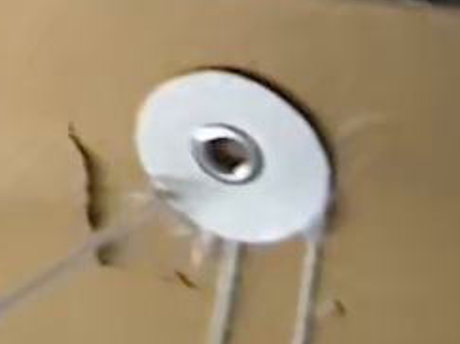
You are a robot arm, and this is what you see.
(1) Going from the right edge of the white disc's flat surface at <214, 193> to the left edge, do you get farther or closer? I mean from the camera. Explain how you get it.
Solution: Normal (right, down, forward): x=-0.28, y=0.55, z=-0.79
Result: farther
